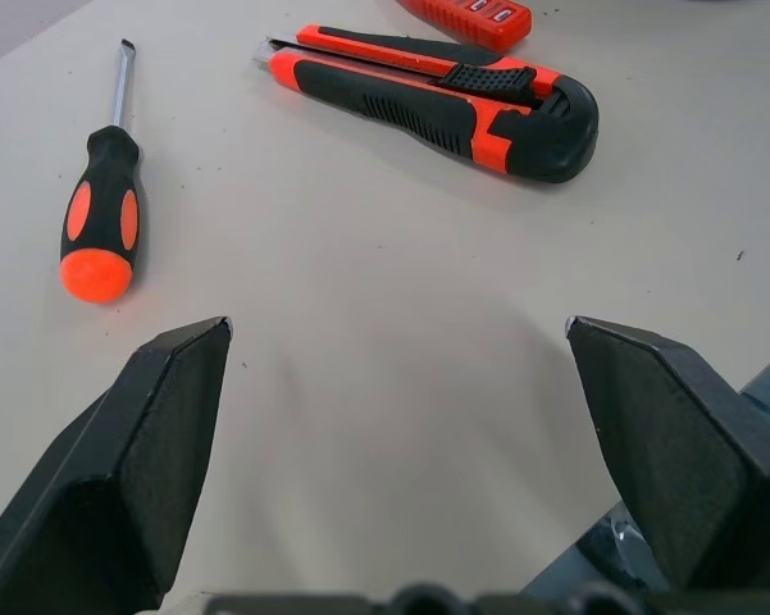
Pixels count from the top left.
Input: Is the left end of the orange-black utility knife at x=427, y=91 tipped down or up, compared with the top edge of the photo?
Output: up
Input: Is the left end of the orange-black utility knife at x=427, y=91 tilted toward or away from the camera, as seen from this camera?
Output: away from the camera
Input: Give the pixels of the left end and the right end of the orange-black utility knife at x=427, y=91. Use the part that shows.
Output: x=257, y=42 and x=596, y=142
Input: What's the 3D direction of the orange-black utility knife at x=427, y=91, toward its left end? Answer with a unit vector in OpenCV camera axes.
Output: [-0.74, -0.46, 0.49]
